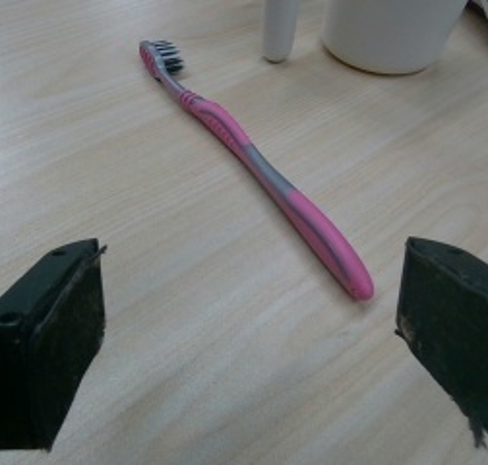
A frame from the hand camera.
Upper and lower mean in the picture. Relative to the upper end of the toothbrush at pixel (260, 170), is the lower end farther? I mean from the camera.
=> No.
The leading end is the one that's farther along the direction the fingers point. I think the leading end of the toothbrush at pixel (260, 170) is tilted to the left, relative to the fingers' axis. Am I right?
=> Yes.
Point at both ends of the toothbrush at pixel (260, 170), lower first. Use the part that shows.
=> (378, 293) and (138, 45)
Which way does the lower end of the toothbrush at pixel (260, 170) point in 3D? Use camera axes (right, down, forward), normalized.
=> x=0.55, y=0.67, z=-0.50
